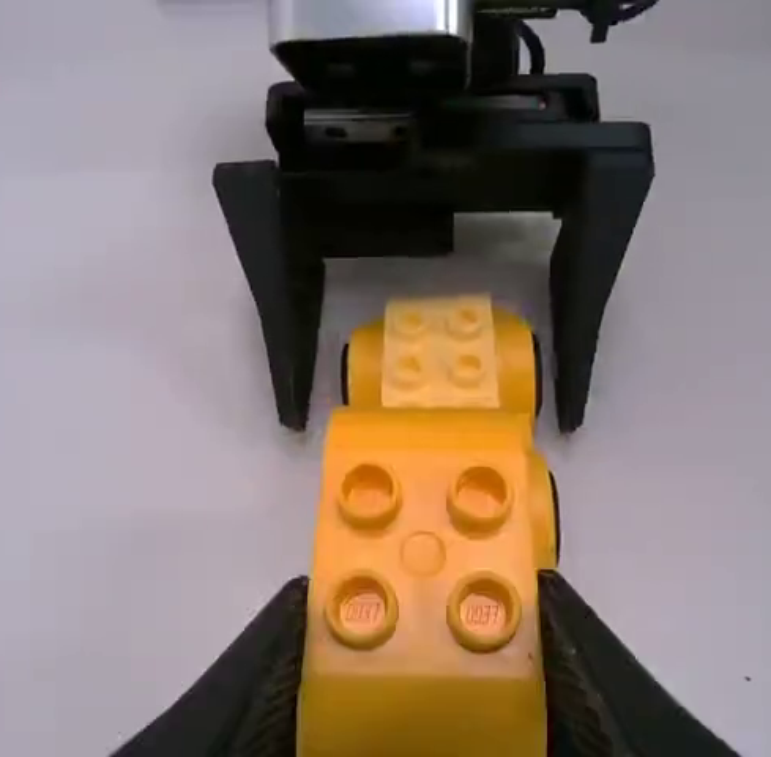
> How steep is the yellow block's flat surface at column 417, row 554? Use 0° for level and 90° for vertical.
3 degrees
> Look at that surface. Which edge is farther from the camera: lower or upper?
upper
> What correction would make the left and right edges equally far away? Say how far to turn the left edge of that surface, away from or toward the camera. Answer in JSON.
{"turn": "toward", "degrees": 1}
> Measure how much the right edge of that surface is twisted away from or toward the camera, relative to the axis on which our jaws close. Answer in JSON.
{"direction": "none", "degrees": 0}
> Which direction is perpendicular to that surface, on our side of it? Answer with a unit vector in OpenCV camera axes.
x=-0.06, y=-0.56, z=-0.83
